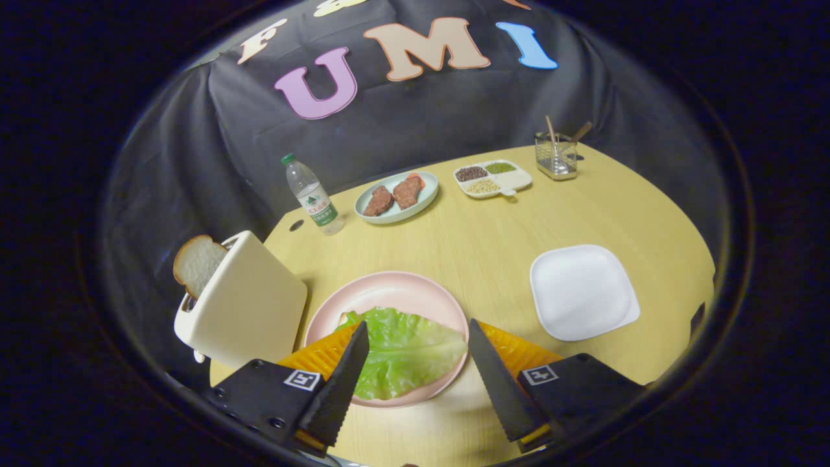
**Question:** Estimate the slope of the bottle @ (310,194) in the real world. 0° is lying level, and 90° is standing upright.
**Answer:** 84°

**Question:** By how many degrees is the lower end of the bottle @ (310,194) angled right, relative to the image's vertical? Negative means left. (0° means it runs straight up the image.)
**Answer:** 33

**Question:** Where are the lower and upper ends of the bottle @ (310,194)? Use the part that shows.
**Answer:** (336,232) and (286,155)

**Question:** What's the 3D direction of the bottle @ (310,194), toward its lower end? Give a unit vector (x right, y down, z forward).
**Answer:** [0.36, 0.78, 0.51]

